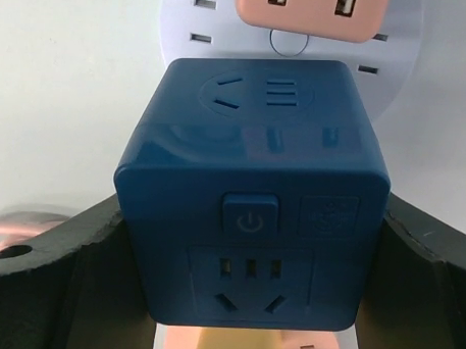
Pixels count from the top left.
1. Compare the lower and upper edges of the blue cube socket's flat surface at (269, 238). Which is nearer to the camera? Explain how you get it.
Normal (right, down, forward): [-0.12, 0.54, -0.83]
Result: the upper edge
